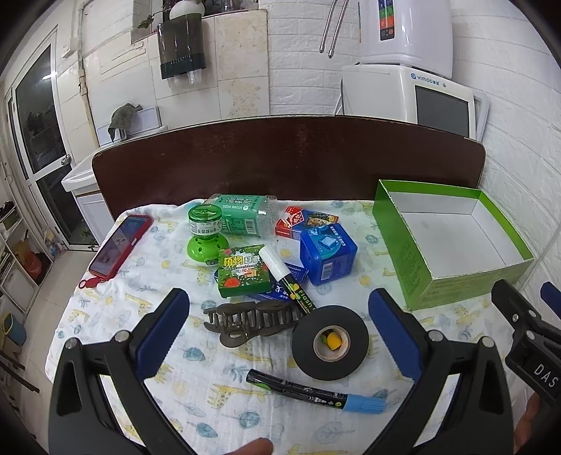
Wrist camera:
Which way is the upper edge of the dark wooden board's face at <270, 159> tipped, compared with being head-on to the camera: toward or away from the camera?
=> toward
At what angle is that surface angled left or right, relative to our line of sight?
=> 4 deg left
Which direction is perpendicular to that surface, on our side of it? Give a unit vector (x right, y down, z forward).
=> (-0.02, 0.62, -0.78)
